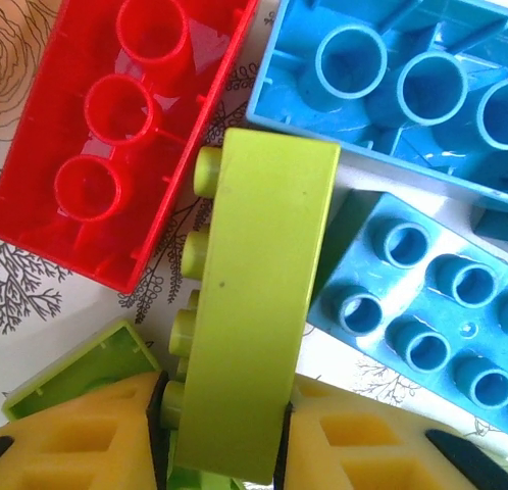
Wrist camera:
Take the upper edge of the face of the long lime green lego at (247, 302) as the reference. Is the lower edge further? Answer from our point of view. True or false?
True
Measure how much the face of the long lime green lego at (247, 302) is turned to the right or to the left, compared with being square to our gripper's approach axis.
2 deg left
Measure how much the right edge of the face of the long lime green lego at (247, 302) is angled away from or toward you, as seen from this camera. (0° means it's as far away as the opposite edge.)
3 deg away
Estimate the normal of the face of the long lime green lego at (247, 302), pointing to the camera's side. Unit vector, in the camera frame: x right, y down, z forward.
[0.07, 0.17, -0.98]
